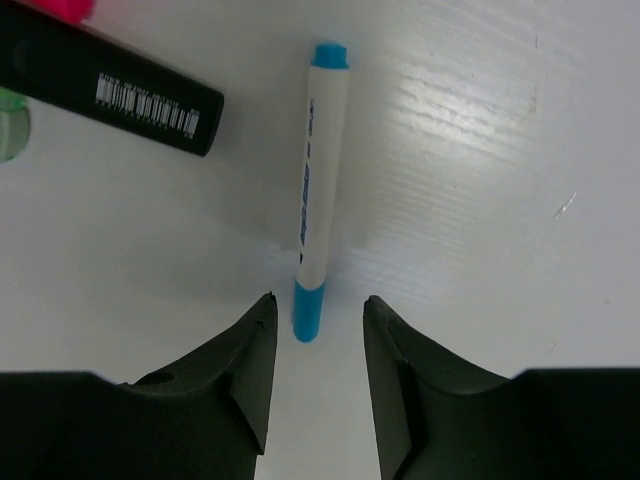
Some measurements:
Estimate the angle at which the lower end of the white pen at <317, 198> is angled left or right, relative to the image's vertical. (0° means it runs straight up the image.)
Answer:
5 degrees left
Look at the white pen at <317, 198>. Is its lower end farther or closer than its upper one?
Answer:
farther
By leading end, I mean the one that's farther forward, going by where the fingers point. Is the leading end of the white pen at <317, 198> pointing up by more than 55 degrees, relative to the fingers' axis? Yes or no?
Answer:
yes
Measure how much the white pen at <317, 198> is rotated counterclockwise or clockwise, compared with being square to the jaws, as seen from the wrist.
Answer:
6 degrees clockwise
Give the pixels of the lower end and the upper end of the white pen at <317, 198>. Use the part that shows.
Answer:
<303, 342> and <332, 42>
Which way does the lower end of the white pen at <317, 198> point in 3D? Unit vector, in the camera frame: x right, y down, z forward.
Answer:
(-0.09, 0.90, 0.43)
